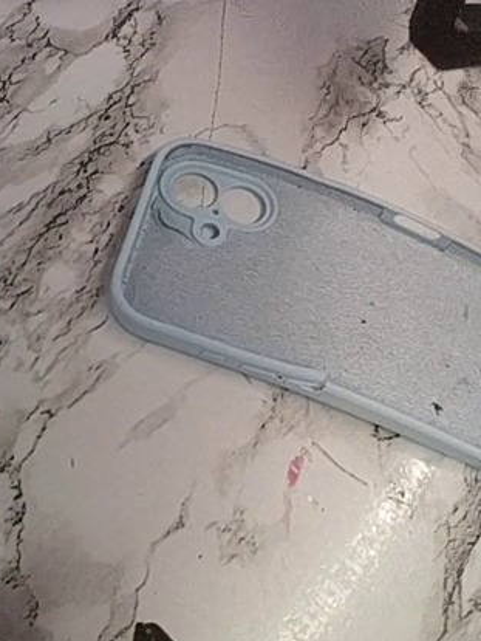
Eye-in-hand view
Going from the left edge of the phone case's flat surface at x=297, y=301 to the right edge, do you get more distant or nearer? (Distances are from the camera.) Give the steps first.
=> Normal (right, down, forward): [0.27, -0.40, -0.88]
Result: More distant.
